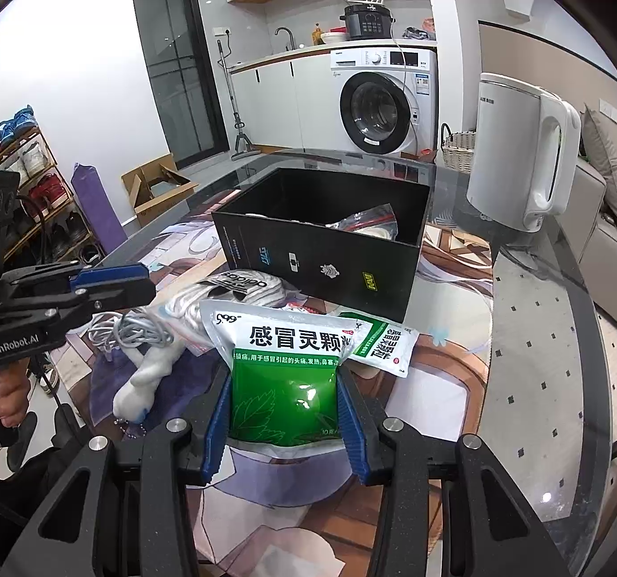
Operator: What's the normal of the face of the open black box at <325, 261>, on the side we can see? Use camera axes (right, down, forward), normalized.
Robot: x=-0.44, y=0.63, z=-0.64
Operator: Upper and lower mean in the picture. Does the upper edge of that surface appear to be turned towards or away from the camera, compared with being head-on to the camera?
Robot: towards
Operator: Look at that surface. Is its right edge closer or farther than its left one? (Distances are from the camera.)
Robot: closer
